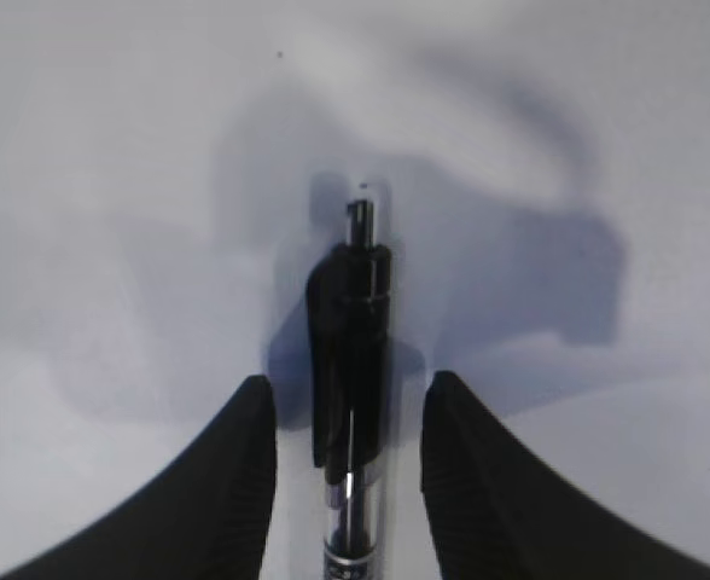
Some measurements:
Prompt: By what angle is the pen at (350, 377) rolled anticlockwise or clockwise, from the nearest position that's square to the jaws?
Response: 0 degrees

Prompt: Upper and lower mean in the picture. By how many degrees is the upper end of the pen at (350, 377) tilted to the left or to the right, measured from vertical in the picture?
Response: 0 degrees

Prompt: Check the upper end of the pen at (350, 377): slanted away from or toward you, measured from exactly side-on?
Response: toward

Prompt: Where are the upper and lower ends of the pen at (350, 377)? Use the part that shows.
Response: (350, 199) and (349, 579)

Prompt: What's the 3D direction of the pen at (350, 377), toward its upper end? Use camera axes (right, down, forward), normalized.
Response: (0.00, -0.95, -0.31)

